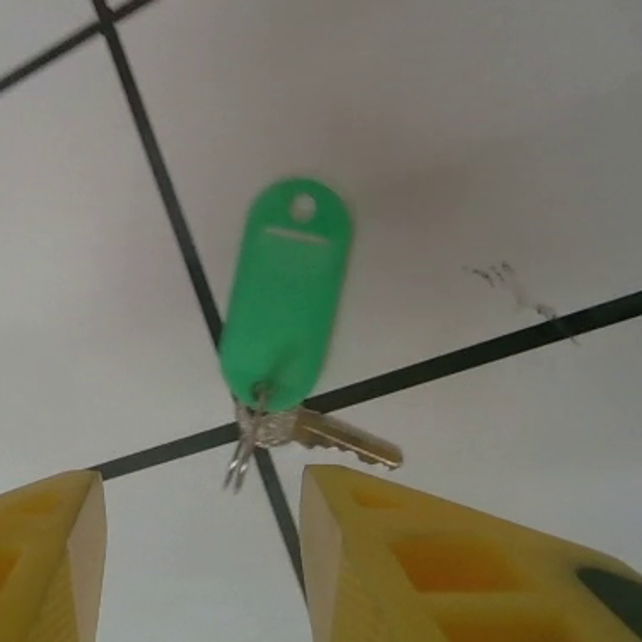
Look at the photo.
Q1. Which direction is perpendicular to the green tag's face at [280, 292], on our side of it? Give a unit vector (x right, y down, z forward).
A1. [-0.24, 0.07, -0.97]

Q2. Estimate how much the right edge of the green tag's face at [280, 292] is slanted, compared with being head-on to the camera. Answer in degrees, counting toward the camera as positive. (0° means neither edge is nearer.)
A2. 17

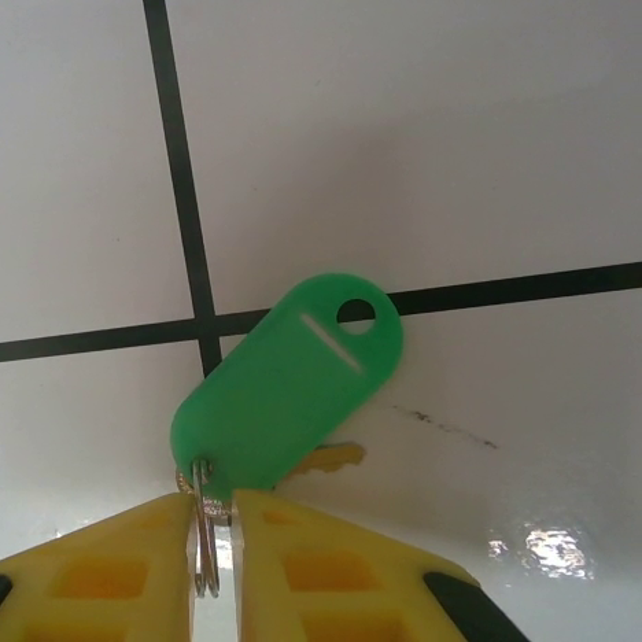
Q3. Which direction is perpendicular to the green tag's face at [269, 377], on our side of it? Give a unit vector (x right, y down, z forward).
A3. [-0.01, 0.11, -0.99]

